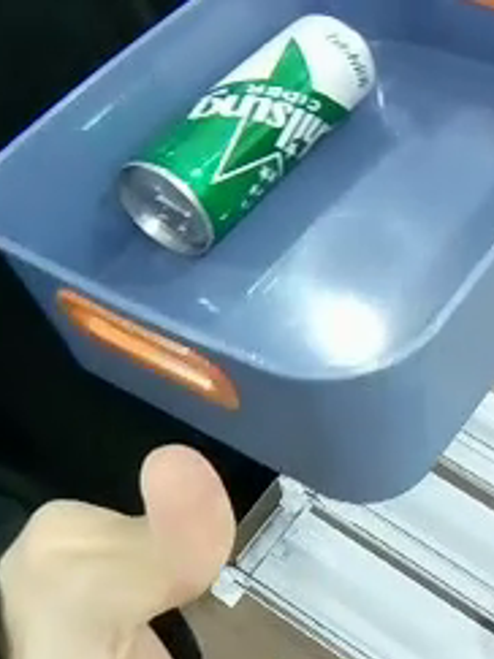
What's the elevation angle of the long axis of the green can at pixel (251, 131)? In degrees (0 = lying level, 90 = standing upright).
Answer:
1 deg.
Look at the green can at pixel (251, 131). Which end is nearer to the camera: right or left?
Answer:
The left end.
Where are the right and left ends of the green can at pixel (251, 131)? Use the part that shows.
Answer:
(357, 31) and (148, 235)
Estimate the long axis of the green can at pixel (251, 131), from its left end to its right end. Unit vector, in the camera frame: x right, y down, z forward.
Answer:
x=0.61, y=-0.72, z=0.34
